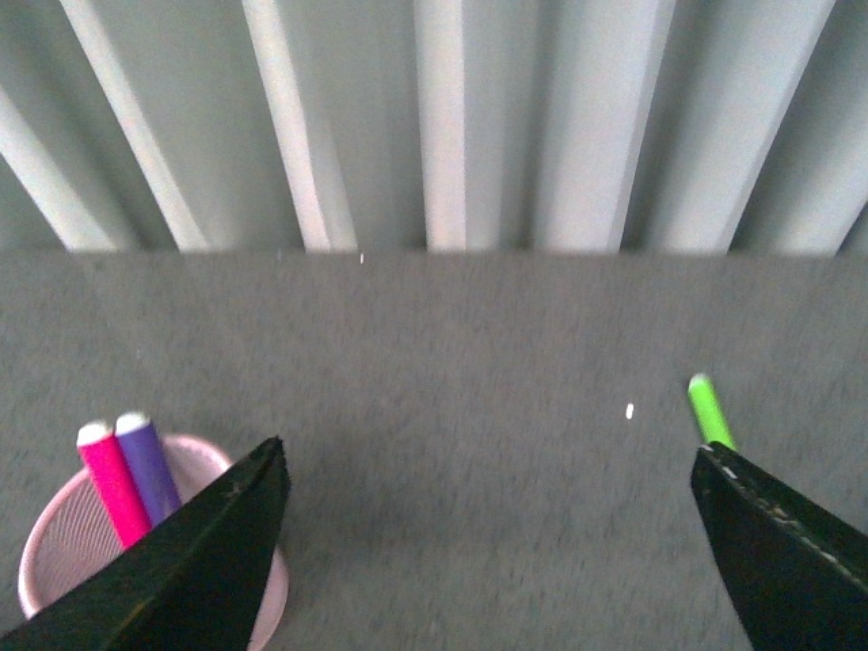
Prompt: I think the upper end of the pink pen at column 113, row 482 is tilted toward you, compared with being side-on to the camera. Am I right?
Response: Yes.

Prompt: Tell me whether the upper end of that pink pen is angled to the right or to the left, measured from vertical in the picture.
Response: Left.

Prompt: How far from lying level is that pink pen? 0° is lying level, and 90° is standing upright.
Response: 57°.

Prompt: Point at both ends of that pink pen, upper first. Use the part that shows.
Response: column 88, row 423 and column 139, row 541

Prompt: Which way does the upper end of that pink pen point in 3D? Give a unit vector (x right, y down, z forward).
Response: x=-0.22, y=-0.95, z=-0.24

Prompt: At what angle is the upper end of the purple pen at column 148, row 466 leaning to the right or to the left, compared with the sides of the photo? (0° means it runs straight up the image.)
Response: 20° left.

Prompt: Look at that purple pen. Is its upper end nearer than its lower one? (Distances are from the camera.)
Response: Yes.

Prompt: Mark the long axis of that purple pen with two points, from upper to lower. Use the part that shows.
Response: column 129, row 412 and column 167, row 520

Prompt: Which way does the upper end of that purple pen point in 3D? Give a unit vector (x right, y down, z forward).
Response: x=-0.18, y=-0.95, z=-0.24

